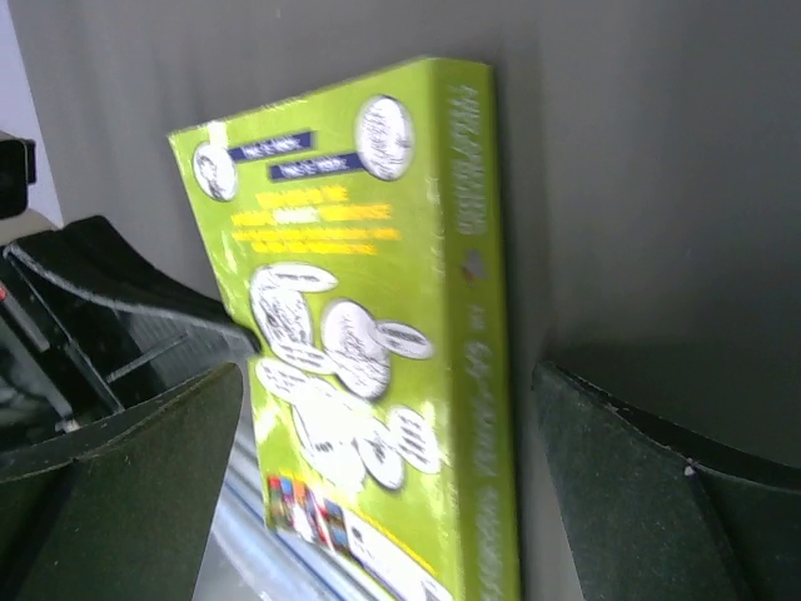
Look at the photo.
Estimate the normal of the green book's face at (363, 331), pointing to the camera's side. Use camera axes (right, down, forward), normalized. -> (-0.70, 0.24, -0.67)
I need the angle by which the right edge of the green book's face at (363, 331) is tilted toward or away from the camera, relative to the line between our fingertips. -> 45 degrees toward
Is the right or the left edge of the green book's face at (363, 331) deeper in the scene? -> Left
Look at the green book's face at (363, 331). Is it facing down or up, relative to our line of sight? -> Down
